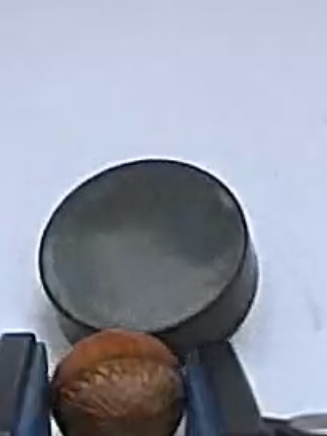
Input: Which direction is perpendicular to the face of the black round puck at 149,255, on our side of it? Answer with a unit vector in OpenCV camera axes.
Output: x=-0.11, y=-0.73, z=-0.67
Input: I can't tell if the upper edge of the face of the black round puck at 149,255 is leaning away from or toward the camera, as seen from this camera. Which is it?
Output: away
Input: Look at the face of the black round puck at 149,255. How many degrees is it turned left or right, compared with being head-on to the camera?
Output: left by 9°
